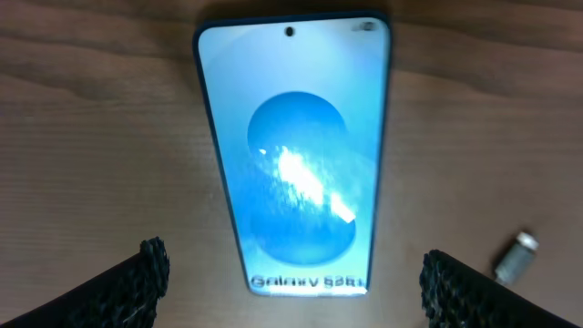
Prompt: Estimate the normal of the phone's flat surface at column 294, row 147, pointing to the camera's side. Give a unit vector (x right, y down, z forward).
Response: x=-0.05, y=0.49, z=-0.87

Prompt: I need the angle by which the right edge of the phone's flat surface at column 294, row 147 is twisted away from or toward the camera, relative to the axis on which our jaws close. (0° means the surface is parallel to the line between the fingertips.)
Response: Toward the camera by 3°

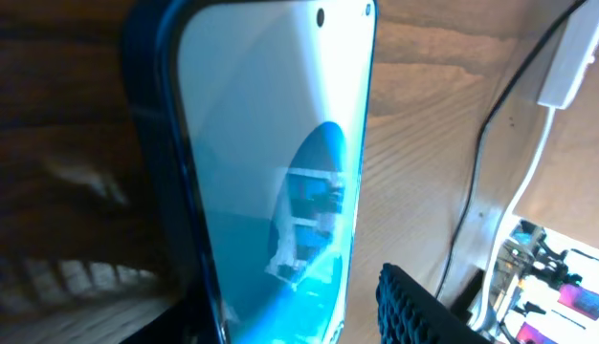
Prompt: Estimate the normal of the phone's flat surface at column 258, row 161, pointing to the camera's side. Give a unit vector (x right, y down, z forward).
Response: x=0.73, y=0.31, z=-0.61

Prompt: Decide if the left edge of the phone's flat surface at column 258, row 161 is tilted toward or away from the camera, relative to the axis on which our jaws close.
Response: Toward the camera

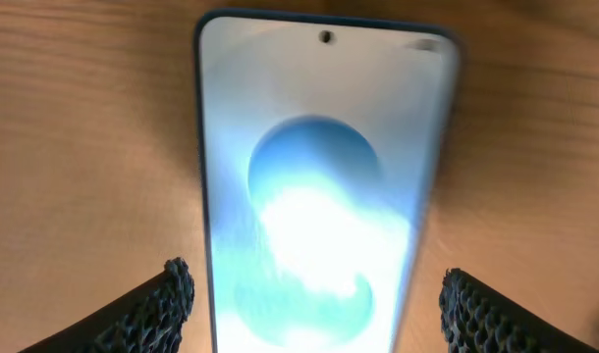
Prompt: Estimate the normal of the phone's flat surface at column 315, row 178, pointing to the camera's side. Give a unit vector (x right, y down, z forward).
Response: x=-0.04, y=0.37, z=-0.93

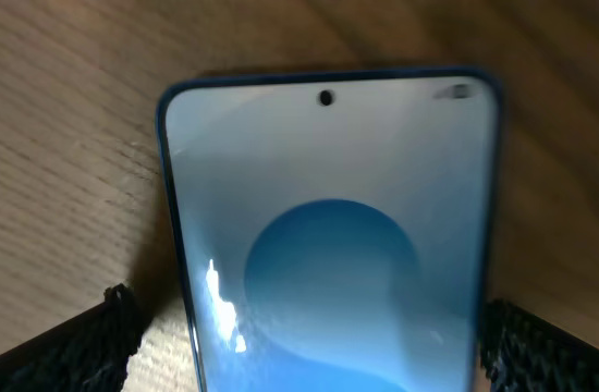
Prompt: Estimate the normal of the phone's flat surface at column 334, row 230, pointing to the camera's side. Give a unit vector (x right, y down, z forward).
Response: x=-0.03, y=0.24, z=-0.97

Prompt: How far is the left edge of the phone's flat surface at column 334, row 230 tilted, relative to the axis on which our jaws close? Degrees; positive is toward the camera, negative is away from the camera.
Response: 0

